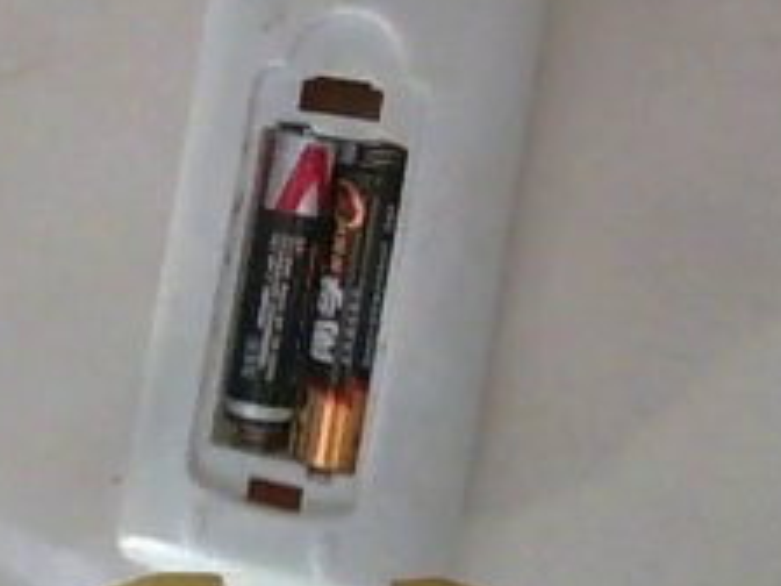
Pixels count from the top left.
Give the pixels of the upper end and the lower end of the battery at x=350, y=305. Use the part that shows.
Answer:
x=376, y=140 and x=324, y=474
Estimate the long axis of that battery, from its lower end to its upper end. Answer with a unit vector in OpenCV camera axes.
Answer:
[0.16, -0.99, -0.03]
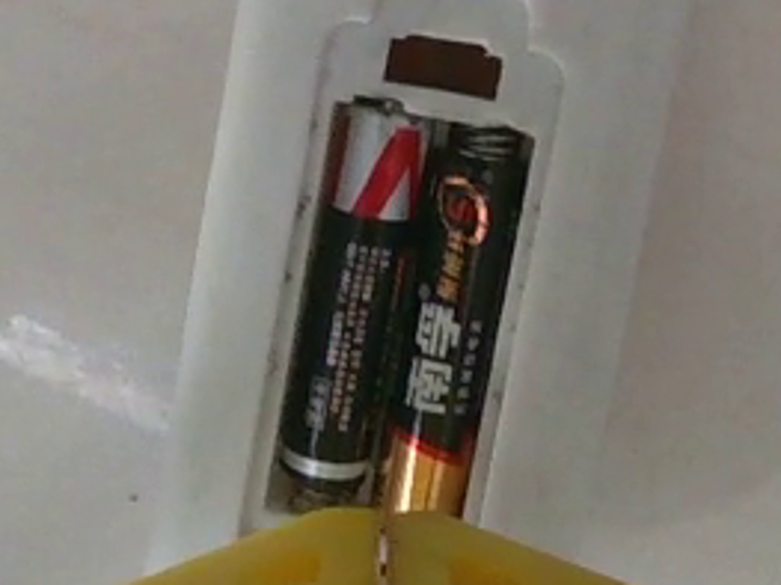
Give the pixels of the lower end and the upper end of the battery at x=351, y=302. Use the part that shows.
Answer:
x=317, y=512 and x=383, y=101
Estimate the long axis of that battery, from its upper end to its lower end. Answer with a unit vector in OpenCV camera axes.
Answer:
[-0.16, 0.96, 0.23]
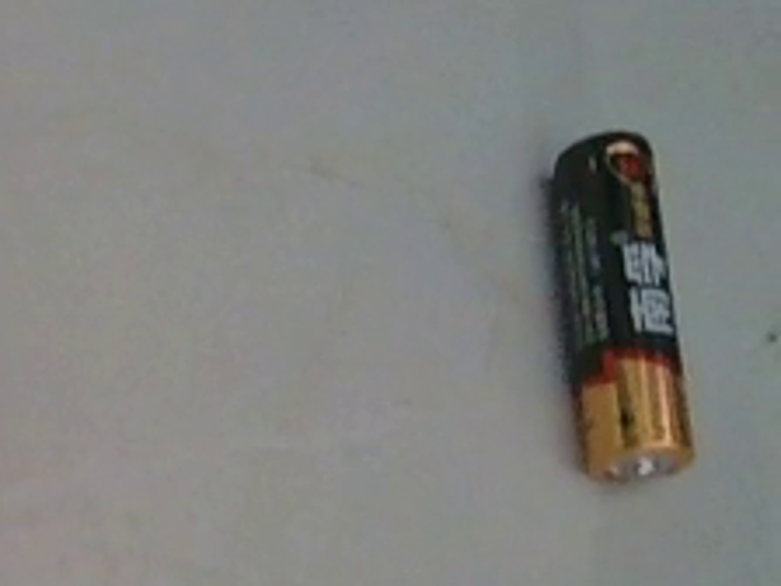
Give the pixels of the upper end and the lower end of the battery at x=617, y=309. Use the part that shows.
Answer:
x=588, y=137 and x=646, y=479
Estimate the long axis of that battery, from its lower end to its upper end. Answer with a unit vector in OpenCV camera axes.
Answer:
[-0.13, -0.87, 0.47]
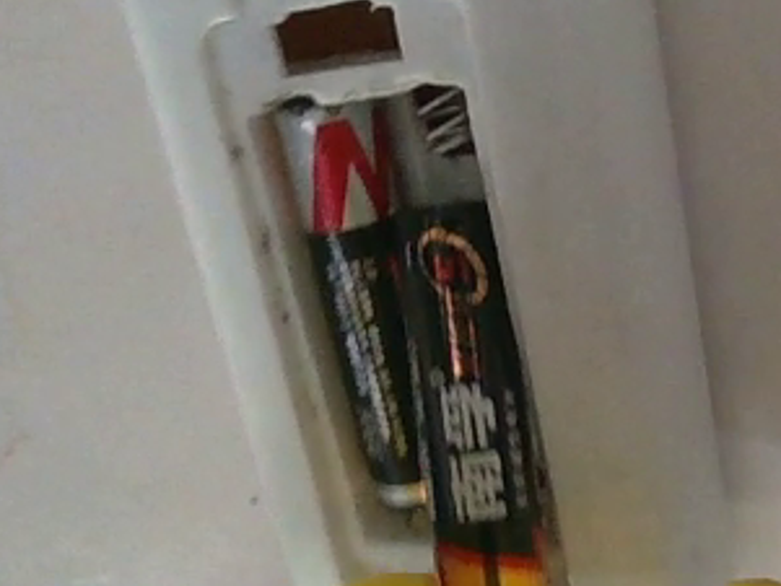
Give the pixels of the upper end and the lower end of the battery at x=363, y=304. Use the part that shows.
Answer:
x=326, y=99 and x=400, y=510
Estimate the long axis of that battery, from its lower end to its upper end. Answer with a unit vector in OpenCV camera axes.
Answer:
[-0.16, -0.93, -0.34]
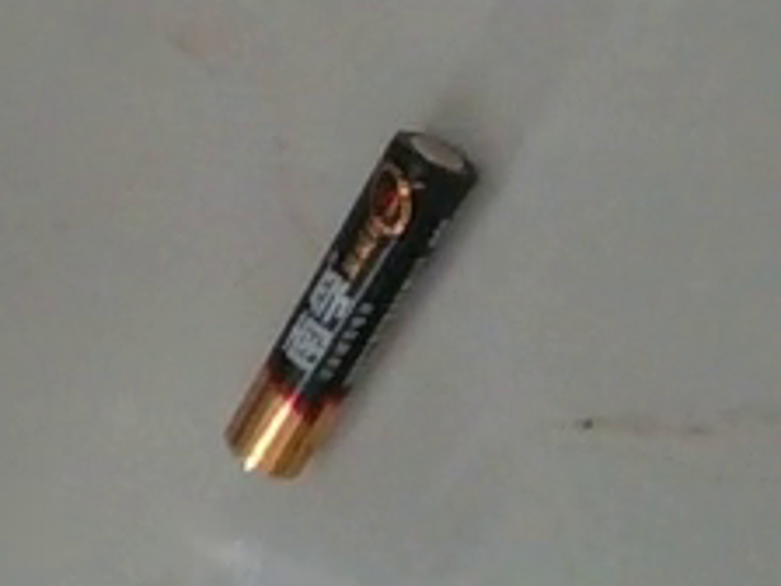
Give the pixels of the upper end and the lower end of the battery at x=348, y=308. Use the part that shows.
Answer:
x=444, y=141 and x=252, y=474
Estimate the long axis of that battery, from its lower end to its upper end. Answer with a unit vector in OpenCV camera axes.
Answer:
[0.47, -0.80, -0.38]
